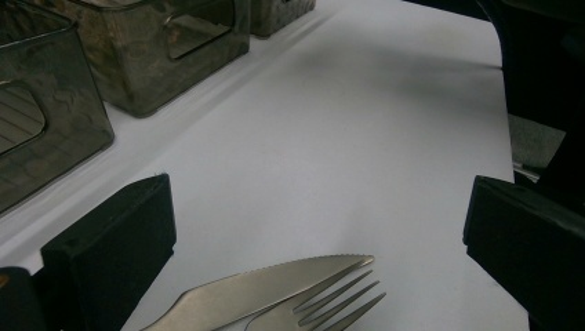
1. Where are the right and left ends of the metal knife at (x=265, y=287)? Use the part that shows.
(x=371, y=254) and (x=143, y=324)
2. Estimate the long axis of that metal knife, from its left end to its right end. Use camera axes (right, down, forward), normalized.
(0.94, -0.17, 0.31)
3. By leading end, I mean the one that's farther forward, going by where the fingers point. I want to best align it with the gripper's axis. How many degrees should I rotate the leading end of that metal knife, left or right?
turn it left by 70°
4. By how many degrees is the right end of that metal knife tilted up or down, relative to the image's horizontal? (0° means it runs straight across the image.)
up by 17°
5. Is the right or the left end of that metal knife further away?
the right end
